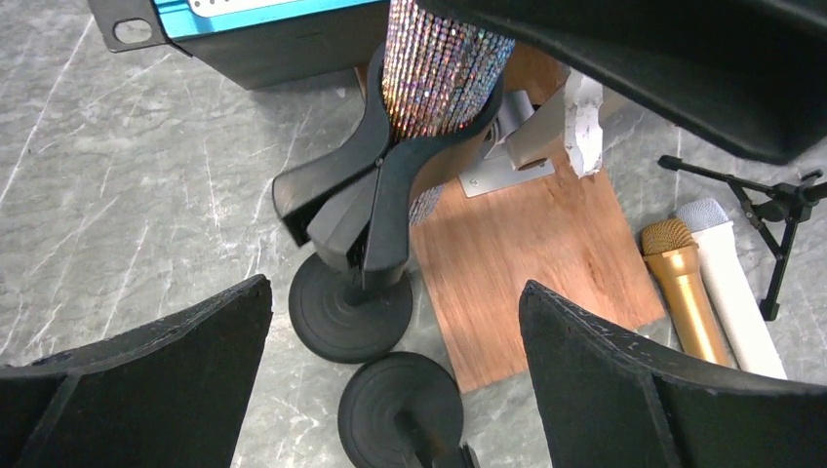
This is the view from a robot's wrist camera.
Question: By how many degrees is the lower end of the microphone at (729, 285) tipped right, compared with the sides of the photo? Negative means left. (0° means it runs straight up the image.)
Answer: 20

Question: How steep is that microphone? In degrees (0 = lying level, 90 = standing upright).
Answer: 9°.

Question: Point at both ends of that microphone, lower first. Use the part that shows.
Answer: (764, 380) and (699, 200)

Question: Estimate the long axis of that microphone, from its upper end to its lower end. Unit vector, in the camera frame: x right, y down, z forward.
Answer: [0.33, 0.94, -0.03]

